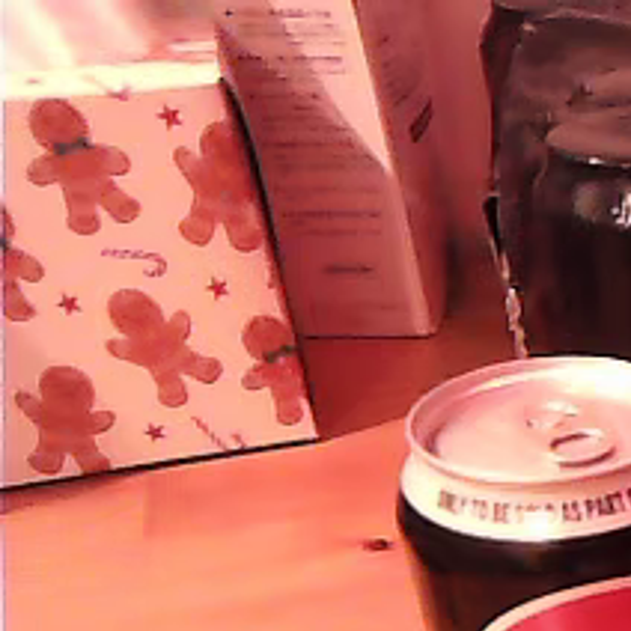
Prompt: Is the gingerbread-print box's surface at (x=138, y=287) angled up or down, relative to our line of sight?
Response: down

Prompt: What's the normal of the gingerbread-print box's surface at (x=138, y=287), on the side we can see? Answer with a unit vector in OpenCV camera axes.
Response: (0.07, 0.34, -0.94)

